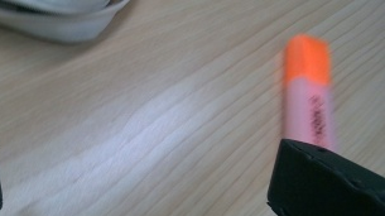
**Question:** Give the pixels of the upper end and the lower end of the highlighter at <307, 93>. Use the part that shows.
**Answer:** <305, 33> and <308, 150>

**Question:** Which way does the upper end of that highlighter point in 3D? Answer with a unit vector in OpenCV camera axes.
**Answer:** (0.15, -0.77, 0.62)

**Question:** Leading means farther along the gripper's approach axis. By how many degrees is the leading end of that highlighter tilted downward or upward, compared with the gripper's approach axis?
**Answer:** Upward by 46°.

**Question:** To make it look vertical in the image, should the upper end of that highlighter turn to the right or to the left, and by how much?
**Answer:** Turn it to the right by 1°.

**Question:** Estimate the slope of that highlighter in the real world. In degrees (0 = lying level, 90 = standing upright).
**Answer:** 0°.

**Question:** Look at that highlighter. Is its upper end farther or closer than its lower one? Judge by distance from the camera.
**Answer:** Farther.

